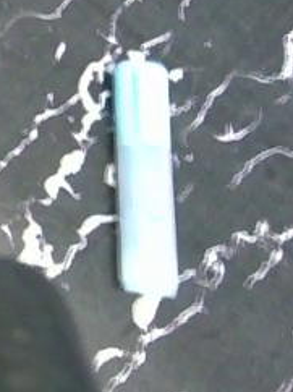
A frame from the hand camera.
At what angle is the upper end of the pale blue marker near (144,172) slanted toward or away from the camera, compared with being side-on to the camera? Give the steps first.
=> Ends: upper (137,54); lower (151,295)
Axis, lower to upper (right, down, forward): x=0.00, y=-0.99, z=0.10
Result: 7° away from the camera
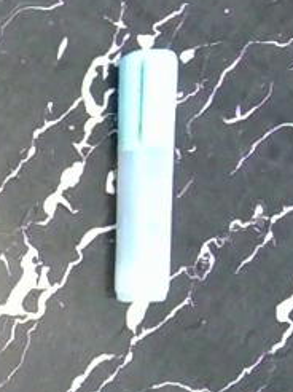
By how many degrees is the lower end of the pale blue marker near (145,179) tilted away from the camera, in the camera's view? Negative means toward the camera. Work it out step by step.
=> Ends: lower (140,302); upper (151,49)
Axis, upper to lower (right, down, forward): x=0.00, y=1.00, z=0.07
Result: 3
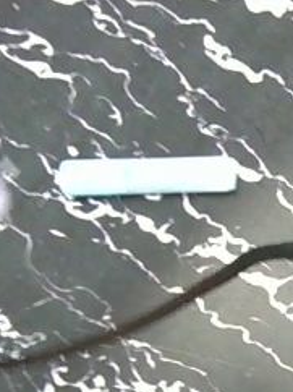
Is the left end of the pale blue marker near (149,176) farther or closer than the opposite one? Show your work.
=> Ends: left (55,179); right (237,174)
Axis, right to left (right, down, forward): x=-0.94, y=0.06, z=0.32
Result: farther
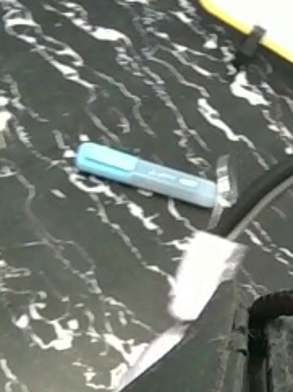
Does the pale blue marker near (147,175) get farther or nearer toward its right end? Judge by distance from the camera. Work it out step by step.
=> Ends: right (217,197); left (76,153)
Axis, left to right (right, down, forward): x=0.95, y=0.29, z=0.15
Result: farther
